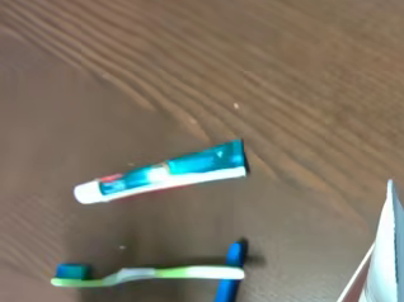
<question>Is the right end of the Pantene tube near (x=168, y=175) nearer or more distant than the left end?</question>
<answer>nearer</answer>
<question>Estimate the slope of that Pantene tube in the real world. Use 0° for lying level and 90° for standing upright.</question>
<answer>1°</answer>
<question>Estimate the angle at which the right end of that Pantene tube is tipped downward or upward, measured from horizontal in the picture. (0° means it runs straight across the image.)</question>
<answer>upward by 14°</answer>
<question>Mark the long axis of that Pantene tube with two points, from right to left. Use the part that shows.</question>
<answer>(x=246, y=155) and (x=75, y=198)</answer>
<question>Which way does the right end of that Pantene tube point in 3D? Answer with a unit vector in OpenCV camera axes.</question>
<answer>x=0.86, y=-0.26, z=-0.44</answer>
